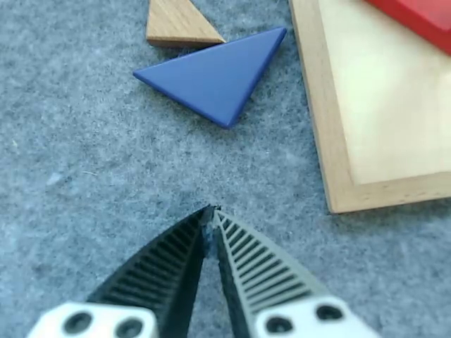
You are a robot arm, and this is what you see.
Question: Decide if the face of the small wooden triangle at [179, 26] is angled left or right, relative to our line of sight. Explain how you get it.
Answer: Normal (right, down, forward): [-0.08, -0.07, -0.99]
Result: left

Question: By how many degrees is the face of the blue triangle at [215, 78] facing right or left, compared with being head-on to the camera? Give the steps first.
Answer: Normal (right, down, forward): [-0.10, -0.06, -0.99]
Result: left by 8 degrees

